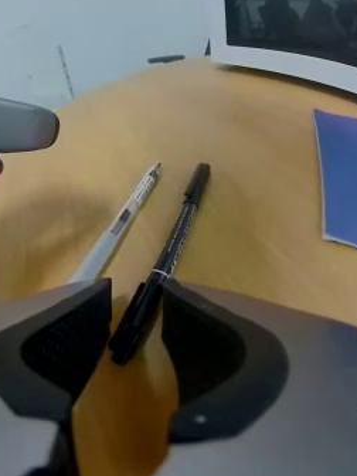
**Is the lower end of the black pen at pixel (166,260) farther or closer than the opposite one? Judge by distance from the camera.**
closer

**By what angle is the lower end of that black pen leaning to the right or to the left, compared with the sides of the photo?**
25 deg to the left

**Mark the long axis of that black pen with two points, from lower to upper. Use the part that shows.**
(115,362) and (206,164)

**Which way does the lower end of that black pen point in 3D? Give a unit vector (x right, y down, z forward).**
[-0.34, 0.80, -0.49]

